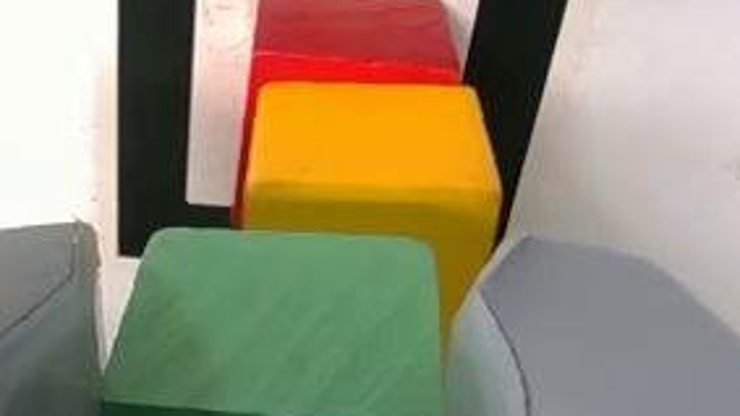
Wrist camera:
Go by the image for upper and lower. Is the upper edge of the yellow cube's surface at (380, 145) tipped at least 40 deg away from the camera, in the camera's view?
Yes
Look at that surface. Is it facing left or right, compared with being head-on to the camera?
Right
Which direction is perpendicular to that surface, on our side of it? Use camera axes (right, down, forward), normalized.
x=0.11, y=-0.81, z=-0.57
